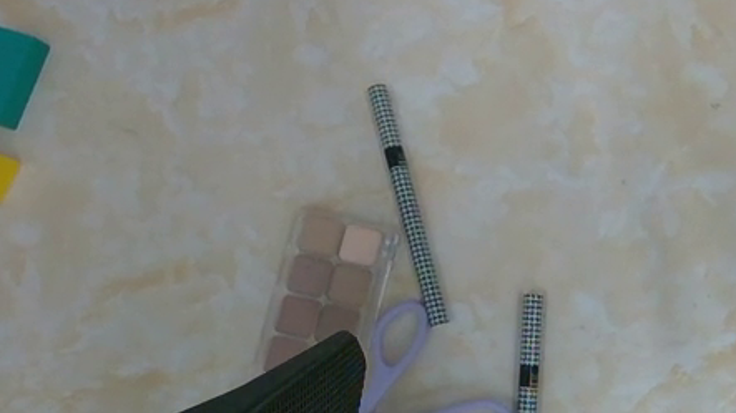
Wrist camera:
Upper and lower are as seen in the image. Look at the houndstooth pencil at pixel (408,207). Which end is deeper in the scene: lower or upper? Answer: Upper.
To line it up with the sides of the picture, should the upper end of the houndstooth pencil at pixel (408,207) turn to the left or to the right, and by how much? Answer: Turn it right by 15°.
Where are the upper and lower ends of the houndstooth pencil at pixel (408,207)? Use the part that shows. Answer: (375,84) and (440,324)
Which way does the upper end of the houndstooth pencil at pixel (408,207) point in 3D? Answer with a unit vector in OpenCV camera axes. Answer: x=-0.23, y=-0.93, z=0.28
